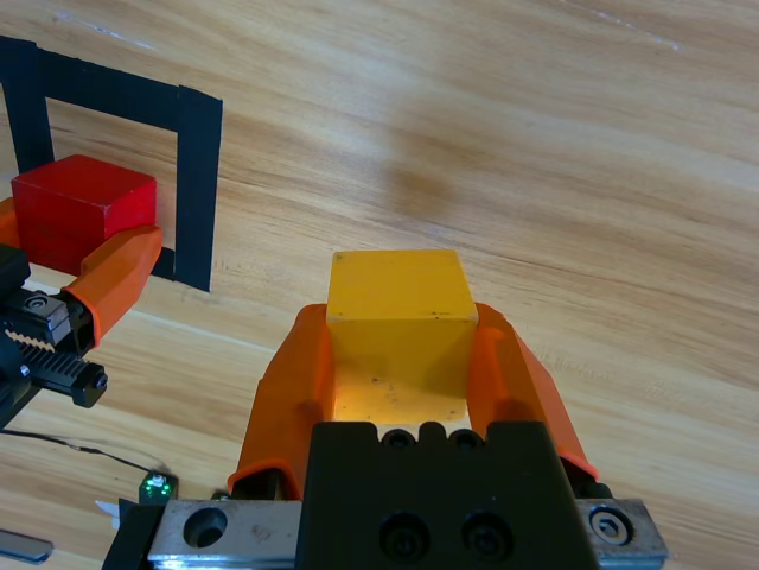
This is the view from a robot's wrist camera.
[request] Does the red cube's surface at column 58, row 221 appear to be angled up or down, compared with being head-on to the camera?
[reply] down
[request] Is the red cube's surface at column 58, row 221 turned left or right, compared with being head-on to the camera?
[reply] left
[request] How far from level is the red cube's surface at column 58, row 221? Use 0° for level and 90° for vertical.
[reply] 0°
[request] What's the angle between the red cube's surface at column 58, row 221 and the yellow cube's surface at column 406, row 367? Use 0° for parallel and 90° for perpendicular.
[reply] 7°
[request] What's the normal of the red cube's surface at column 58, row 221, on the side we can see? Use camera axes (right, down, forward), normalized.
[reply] x=-0.12, y=0.51, z=-0.85
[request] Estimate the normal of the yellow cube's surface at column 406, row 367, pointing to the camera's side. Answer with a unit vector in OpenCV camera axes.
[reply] x=-0.02, y=0.56, z=-0.83
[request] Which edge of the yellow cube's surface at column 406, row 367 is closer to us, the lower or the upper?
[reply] the upper edge
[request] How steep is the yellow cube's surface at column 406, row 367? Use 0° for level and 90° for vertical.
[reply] 7°
